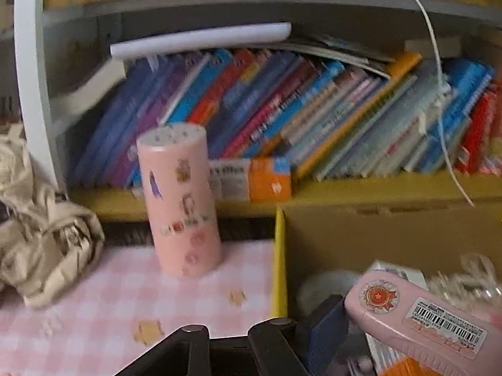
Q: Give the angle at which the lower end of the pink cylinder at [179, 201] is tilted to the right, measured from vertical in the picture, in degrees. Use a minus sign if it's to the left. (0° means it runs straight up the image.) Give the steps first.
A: Ends: lower [194, 277]; upper [170, 124]
Result: 9
